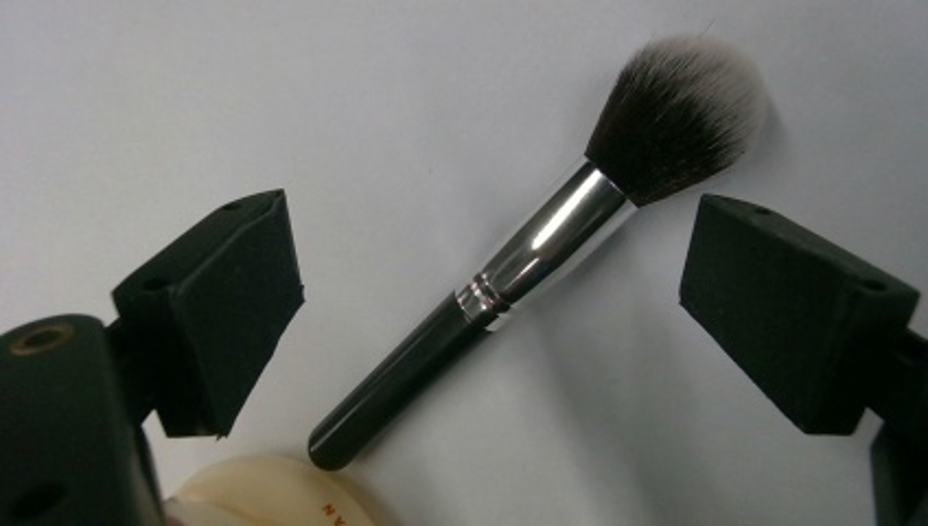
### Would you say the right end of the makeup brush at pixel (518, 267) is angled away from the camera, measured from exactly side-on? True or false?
false

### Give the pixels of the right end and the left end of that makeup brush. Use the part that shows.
(743, 56) and (312, 460)

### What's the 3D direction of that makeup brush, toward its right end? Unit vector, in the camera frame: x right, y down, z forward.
[0.66, -0.66, -0.36]

